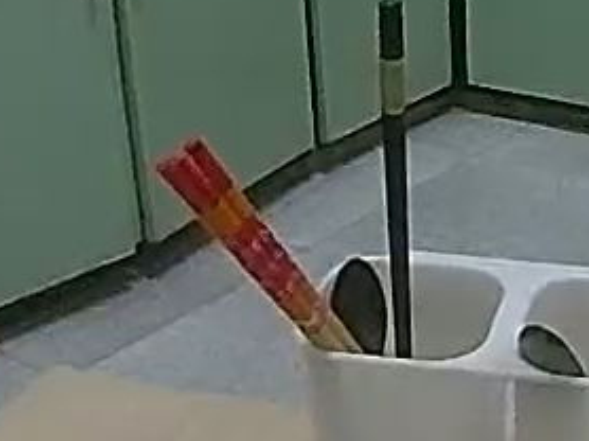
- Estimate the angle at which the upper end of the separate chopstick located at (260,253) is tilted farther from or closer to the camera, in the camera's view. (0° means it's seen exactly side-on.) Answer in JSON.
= {"direction": "closer", "degrees": 37}
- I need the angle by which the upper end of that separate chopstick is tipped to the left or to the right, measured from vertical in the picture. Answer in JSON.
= {"direction": "left", "degrees": 39}
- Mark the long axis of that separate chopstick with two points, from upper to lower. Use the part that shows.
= (174,146) and (347,358)
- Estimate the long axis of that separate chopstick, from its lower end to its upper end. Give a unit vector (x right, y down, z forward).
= x=-0.50, y=-0.64, z=-0.59
